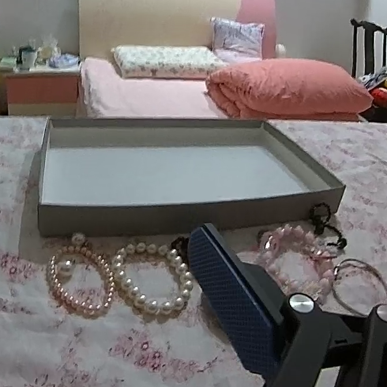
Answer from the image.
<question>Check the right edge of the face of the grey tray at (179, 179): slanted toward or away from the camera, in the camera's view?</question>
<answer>away</answer>
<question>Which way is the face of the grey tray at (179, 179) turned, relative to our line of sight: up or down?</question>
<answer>up</answer>
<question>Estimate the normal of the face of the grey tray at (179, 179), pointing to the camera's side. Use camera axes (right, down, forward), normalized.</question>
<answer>[0.17, -0.84, -0.52]</answer>
